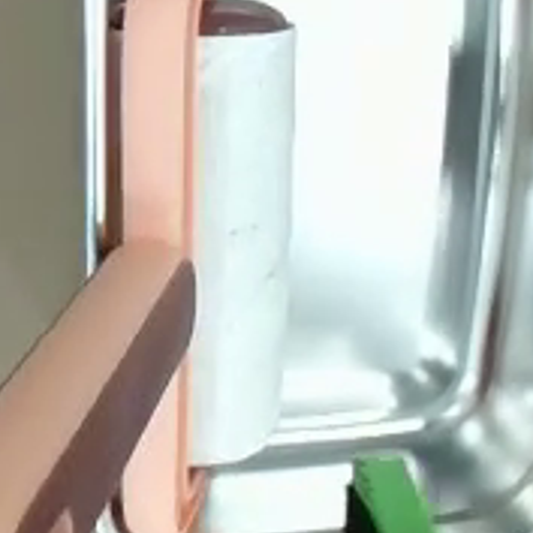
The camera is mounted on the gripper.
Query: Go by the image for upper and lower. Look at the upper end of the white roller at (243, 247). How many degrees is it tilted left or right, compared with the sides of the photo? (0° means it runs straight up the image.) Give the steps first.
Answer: Ends: upper (245, 26); lower (237, 467)
Result: 1 degree right
